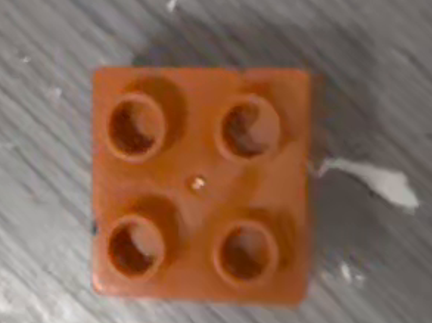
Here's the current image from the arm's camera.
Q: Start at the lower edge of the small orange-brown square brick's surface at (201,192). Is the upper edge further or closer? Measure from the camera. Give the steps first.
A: Normal (right, down, forward): [-0.21, 0.12, -0.97]
Result: closer
